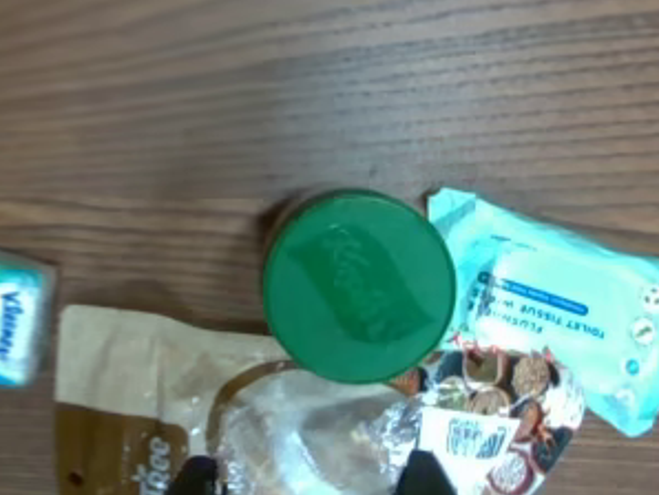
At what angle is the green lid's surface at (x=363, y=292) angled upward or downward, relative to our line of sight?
down by 12 deg

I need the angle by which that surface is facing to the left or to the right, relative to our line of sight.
right by 7 deg

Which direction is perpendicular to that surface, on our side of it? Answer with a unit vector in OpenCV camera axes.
x=0.08, y=0.15, z=-0.99

